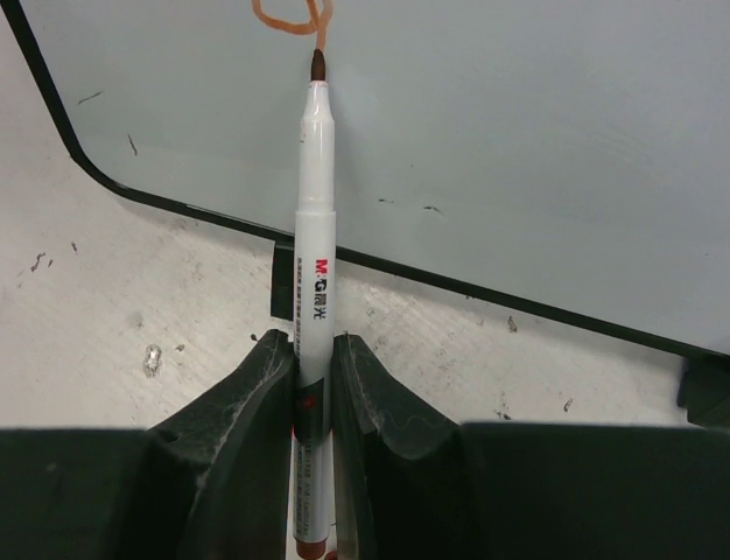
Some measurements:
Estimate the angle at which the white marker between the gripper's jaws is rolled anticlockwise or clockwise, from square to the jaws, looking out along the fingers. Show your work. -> Ends: upper 318,49; lower 310,559
Axis, lower to upper (right, down, forward): (0.03, -0.99, -0.15)
Fingers: (-0.06, -0.77, 0.64)
Result: 1° clockwise
